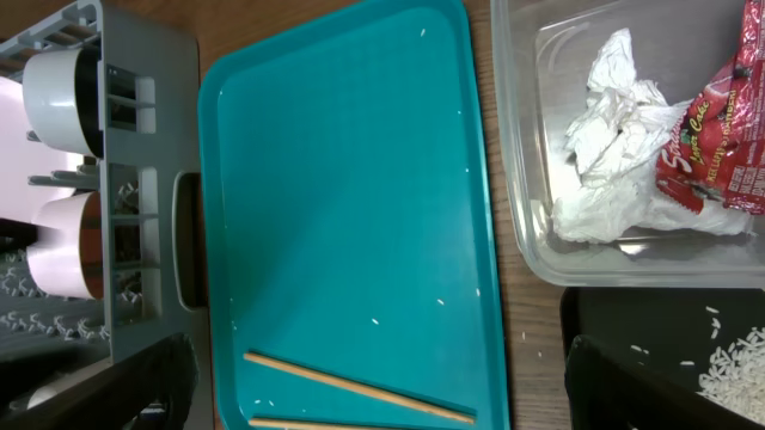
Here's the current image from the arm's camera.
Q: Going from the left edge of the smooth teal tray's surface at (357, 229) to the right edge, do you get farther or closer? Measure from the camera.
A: Closer.
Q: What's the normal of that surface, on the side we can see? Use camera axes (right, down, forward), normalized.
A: [-0.44, -0.01, -0.90]
